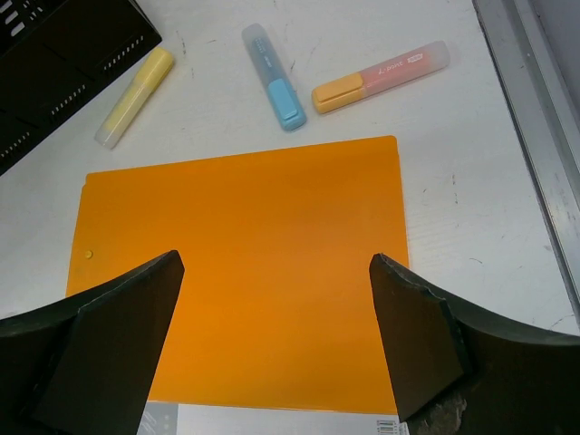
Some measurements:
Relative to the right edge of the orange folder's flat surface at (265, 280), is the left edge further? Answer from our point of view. Yes.
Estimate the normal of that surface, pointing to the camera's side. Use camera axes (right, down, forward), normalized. x=-0.24, y=-0.26, z=-0.94
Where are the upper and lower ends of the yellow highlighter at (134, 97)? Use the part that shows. (167, 51) and (101, 143)
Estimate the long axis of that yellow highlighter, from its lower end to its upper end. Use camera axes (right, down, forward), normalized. x=0.60, y=-0.80, z=-0.03
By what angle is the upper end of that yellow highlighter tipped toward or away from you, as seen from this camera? Toward me by 1°.
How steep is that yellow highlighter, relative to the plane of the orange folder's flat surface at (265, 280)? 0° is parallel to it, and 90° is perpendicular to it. 6°.
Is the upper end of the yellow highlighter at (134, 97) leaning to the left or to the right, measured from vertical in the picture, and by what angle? To the right by 36°.
